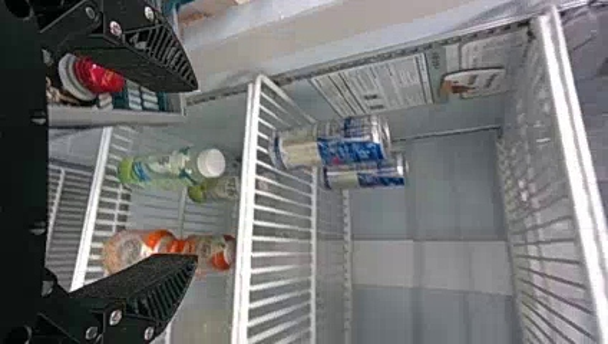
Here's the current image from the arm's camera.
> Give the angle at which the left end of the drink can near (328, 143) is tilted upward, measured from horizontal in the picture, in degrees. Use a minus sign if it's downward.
-8
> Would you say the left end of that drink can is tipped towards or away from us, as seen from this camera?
away from us
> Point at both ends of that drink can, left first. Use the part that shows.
(269, 152) and (389, 135)
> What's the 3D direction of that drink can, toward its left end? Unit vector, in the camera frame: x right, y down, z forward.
(-0.91, 0.09, 0.41)
